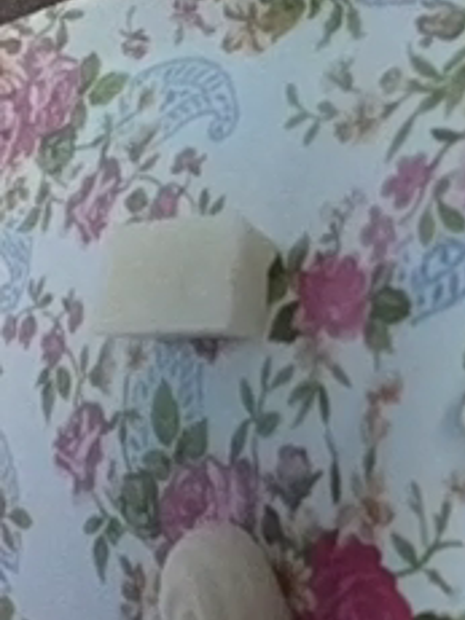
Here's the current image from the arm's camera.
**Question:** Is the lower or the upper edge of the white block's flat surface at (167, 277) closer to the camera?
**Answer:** Lower.

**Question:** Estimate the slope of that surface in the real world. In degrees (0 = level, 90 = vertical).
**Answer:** 2°.

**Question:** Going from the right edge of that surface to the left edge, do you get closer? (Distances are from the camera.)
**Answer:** No.

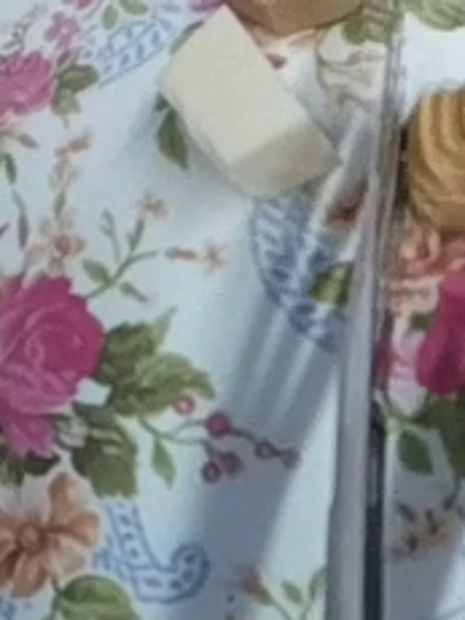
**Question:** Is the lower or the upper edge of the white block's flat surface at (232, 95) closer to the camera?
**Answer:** Lower.

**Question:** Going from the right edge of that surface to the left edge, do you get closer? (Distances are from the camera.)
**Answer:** No.

